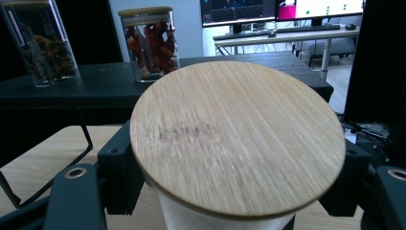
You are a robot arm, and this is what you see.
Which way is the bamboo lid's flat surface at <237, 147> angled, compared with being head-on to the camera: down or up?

up

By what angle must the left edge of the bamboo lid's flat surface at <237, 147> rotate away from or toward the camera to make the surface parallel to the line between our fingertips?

0°

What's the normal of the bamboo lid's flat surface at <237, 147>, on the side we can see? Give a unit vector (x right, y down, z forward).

[0.01, -0.74, -0.67]

